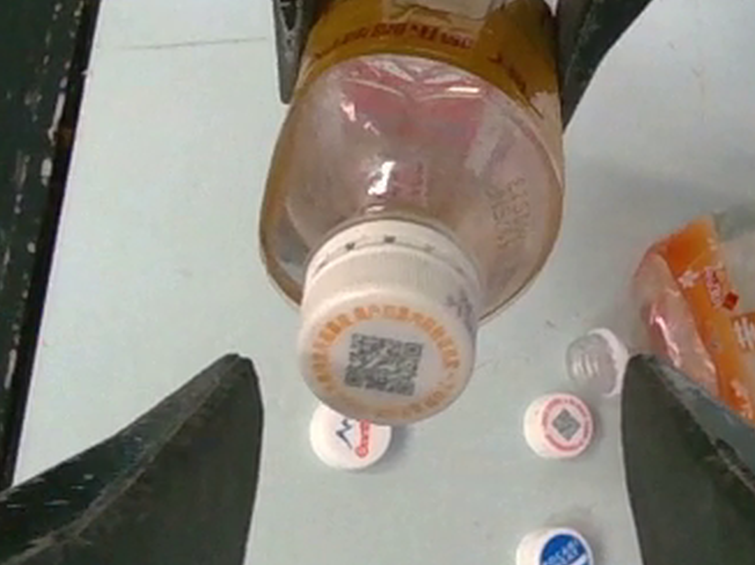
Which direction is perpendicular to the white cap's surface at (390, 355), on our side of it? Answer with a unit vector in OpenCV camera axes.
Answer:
[-0.09, 0.58, -0.81]
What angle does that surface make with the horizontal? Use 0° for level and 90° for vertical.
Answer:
55°
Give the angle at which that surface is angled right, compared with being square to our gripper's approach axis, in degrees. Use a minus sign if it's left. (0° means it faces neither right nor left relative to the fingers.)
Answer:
-2
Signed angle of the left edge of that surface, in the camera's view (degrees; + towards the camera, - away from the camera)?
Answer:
-6
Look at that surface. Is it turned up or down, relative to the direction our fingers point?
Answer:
up
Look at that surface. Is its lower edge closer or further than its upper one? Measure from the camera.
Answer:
further
